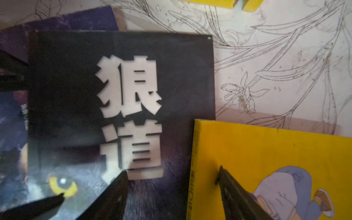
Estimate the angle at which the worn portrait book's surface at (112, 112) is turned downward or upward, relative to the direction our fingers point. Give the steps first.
Normal (right, down, forward): [0.14, -0.02, -0.99]
Fingers: [-0.03, -0.47, 0.88]
Result: Upward by 29 degrees.
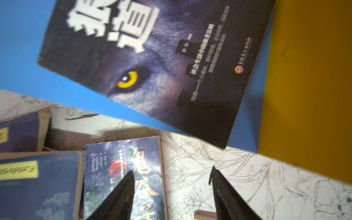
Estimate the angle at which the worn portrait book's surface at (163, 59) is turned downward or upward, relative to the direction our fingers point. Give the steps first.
Normal (right, down, forward): [-0.10, -0.10, -0.99]
Fingers: [-0.03, -0.47, 0.88]
Result: Upward by 34 degrees.
